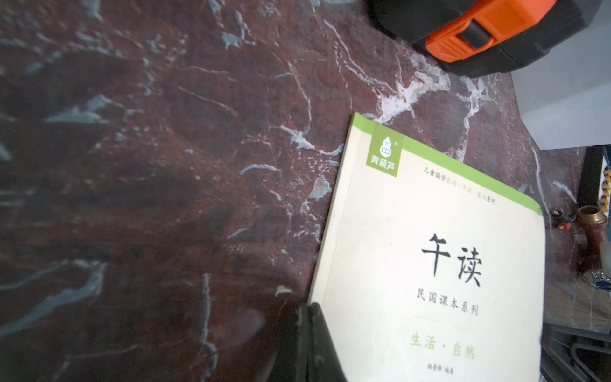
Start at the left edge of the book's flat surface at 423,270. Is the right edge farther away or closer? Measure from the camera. farther away
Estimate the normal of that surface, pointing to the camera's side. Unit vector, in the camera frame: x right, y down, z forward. [0.35, -0.16, -0.92]
